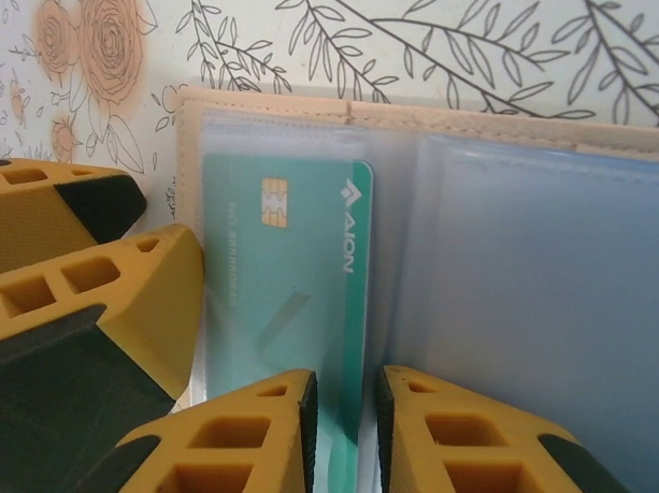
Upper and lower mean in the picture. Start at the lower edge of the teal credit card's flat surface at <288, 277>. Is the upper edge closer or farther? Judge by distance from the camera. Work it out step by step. Normal (right, down, forward): x=-0.61, y=0.15, z=-0.78
Result: closer
